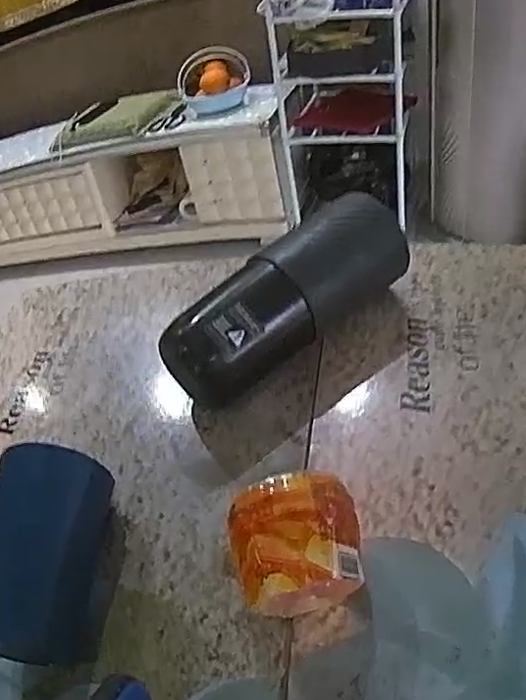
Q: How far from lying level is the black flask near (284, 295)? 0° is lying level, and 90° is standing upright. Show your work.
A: Ends: left (179, 383); right (395, 214)
Axis, right to left (right, down, forward): x=-0.73, y=0.61, z=-0.31
Up: x=-0.21, y=-0.71, z=-0.68
Result: 4 deg.
